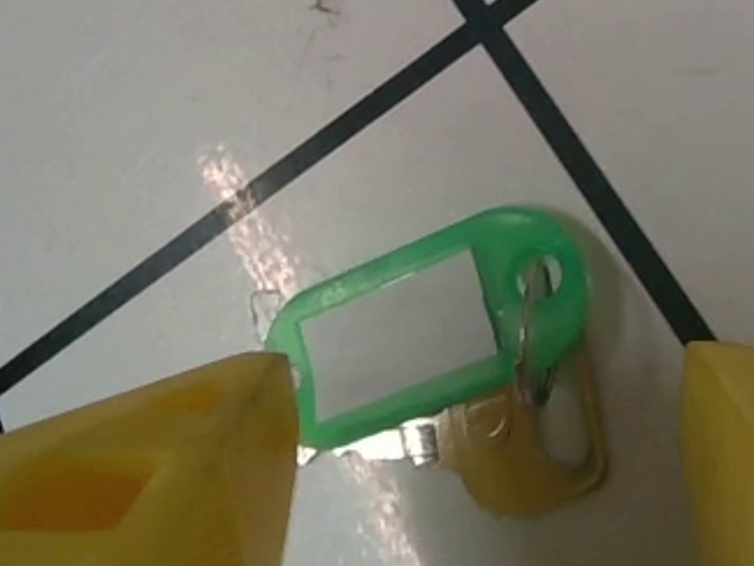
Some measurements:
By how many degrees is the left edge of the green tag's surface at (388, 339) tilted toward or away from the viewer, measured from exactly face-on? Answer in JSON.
{"direction": "away", "degrees": 23}

